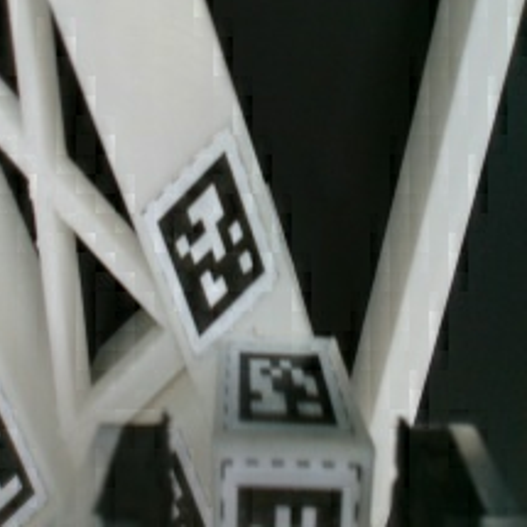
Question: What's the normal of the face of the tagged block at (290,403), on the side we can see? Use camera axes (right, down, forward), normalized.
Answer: [0.03, -0.96, -0.29]

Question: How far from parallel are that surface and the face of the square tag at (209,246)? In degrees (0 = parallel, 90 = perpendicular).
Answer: 89°

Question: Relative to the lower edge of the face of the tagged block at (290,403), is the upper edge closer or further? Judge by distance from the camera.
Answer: further

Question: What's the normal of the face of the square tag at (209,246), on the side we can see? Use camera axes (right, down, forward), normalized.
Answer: [0.05, 0.28, -0.96]

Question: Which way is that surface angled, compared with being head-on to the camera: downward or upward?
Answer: down

